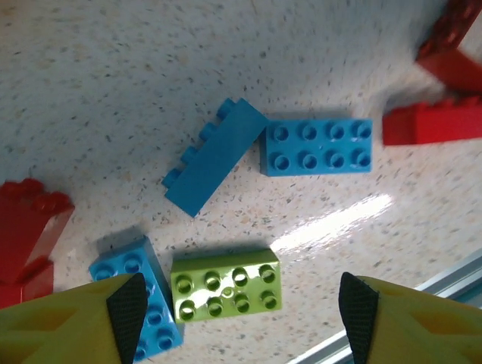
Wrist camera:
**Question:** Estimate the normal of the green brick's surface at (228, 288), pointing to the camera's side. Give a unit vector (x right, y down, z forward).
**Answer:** [0.13, 0.08, -0.99]

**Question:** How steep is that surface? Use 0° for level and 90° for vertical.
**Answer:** 2 degrees

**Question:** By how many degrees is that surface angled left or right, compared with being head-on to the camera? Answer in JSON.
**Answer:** {"direction": "right", "degrees": 6}

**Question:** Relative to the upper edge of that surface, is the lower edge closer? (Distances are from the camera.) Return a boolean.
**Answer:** False

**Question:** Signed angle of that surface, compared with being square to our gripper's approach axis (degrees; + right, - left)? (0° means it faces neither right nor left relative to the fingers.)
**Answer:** 9

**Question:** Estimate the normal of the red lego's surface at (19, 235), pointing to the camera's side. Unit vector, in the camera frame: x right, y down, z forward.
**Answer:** [0.19, 0.11, -0.98]

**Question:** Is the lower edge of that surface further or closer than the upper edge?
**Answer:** Further

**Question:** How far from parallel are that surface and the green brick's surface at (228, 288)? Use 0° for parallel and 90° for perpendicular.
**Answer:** 4 degrees

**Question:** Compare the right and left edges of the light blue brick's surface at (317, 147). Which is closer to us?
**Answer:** The left edge

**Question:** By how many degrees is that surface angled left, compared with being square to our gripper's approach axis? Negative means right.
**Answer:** -9

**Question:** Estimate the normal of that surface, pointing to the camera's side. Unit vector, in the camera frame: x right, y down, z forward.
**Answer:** [0.12, 0.10, -0.99]

